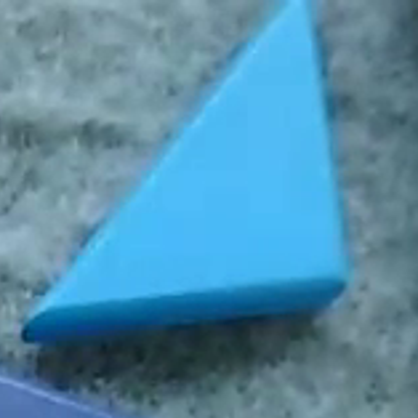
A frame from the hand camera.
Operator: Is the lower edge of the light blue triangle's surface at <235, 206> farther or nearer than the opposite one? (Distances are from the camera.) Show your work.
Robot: Normal (right, down, forward): (0.19, -0.40, -0.90)
Result: nearer
